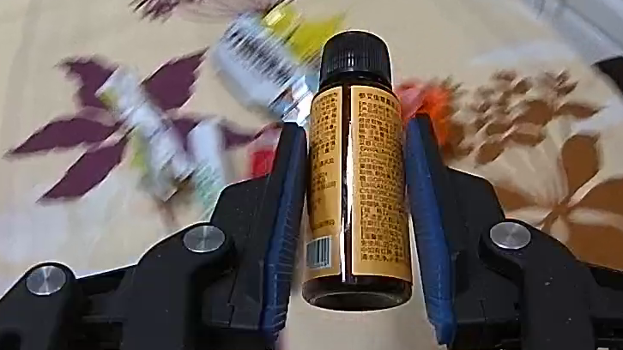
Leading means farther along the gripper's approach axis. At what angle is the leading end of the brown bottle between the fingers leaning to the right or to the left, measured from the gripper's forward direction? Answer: 1° left
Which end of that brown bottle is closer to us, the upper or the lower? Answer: Lower
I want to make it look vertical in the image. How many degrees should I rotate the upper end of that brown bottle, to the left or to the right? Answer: Turn it 1° right
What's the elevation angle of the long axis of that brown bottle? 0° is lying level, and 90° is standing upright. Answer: 12°
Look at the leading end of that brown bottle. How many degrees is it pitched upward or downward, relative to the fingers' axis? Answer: 30° up
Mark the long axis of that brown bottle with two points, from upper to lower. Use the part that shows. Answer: (354, 31) and (359, 311)
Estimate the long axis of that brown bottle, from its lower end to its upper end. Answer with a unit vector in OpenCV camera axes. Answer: [0.03, -0.90, 0.44]
